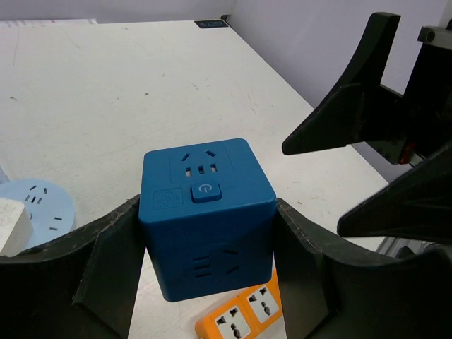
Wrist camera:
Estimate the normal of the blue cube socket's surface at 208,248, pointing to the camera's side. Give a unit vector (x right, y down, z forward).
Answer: (0.18, 0.51, -0.84)
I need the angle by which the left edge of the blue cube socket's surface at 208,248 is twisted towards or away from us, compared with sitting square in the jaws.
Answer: 10° towards us
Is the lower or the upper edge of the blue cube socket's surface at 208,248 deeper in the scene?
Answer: the lower edge
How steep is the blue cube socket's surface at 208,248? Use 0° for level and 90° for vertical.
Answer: 66°
